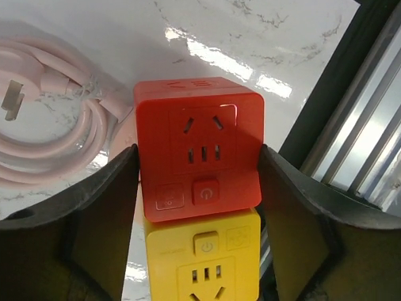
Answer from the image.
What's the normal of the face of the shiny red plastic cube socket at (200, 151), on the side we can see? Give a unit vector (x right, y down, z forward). (0.19, 0.30, -0.93)
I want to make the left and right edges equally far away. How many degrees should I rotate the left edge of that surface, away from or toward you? Turn it away from me by 12°
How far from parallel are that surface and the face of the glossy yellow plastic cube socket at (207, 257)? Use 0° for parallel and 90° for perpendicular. 4°
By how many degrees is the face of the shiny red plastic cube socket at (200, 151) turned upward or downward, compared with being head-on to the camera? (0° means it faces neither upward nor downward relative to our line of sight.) Downward by 18°
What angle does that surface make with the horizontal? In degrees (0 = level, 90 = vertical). 5°
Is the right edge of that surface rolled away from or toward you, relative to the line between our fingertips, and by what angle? Away from me by 11°
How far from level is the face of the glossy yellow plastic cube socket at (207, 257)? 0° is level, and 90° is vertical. 4°
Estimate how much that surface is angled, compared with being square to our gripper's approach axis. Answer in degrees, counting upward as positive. 36
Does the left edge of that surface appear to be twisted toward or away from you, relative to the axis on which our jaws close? Toward me
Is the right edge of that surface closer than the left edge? Nope
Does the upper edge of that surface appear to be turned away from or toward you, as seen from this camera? Toward me
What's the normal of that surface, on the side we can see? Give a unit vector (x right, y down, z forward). (0.24, 0.34, -0.91)
